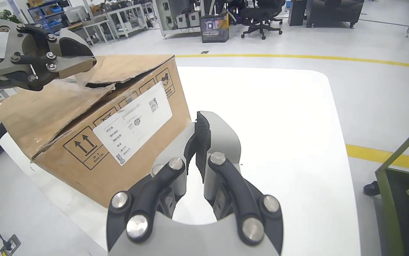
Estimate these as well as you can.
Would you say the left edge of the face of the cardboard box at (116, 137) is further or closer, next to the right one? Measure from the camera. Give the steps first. Normal (right, down, forward): [0.84, 0.25, -0.49]
Result: Closer.
